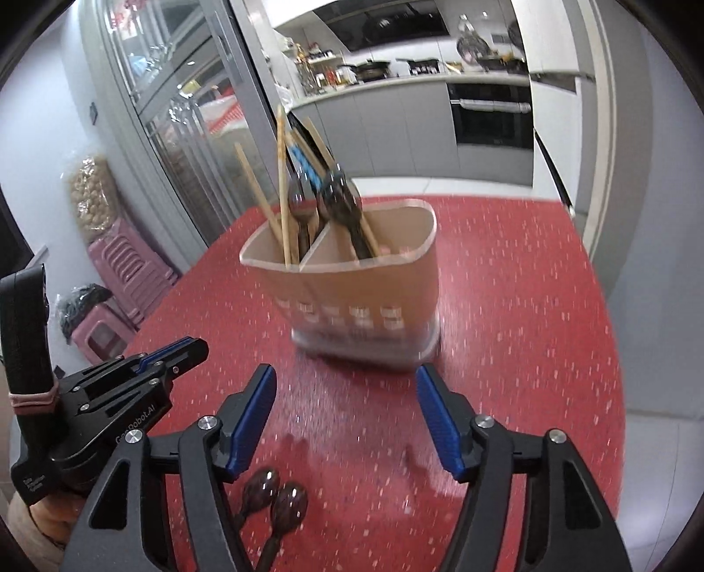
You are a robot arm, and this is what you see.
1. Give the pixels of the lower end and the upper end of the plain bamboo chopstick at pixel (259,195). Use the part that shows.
(285,247) and (235,142)
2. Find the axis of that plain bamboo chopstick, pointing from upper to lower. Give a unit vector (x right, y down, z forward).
[0.44, 0.89, 0.10]
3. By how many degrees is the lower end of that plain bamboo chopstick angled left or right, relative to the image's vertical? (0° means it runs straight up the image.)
Right by 25°
